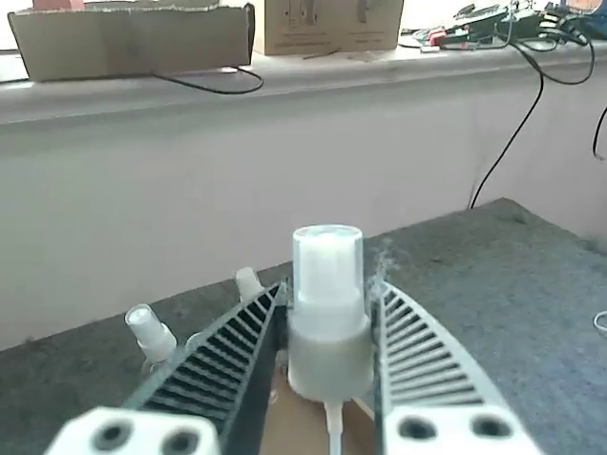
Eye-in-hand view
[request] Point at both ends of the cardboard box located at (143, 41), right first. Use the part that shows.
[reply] (253, 32) and (18, 54)
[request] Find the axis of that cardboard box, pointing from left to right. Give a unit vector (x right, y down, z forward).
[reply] [0.96, -0.18, 0.21]
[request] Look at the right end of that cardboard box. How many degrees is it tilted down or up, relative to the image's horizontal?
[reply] 5 degrees up.
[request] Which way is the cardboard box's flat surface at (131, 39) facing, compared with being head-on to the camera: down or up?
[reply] Down.
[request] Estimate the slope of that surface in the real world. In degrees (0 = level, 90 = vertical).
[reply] 79 degrees.
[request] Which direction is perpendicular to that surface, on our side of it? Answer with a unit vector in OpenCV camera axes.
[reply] [0.28, 0.63, -0.73]
